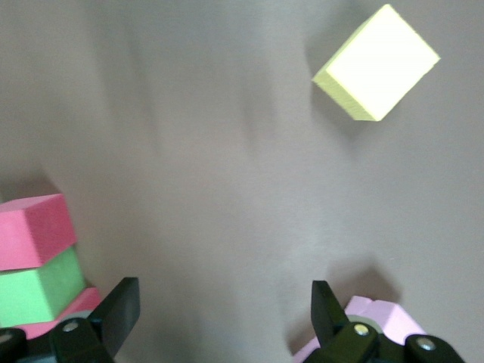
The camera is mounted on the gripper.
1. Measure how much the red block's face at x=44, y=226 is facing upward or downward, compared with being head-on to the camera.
8 degrees up.
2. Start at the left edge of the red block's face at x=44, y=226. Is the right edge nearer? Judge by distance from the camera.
No.
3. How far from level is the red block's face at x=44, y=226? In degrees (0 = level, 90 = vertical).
89 degrees.
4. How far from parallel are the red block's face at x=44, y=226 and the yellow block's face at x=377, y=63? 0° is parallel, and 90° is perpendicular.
90 degrees.
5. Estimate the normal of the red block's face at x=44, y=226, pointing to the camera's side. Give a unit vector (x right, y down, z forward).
x=0.99, y=-0.13, z=-0.07
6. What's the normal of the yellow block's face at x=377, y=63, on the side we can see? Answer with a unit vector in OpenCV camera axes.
x=-0.05, y=0.22, z=-0.97
